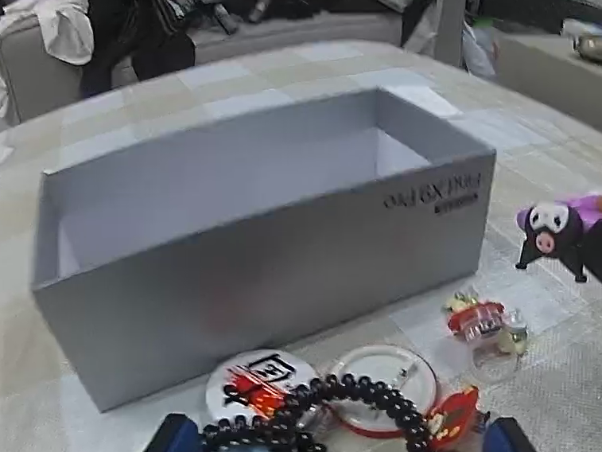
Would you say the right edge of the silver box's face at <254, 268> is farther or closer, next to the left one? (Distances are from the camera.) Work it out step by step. Normal (right, down, forward): x=0.40, y=0.48, z=-0.78
Result: farther
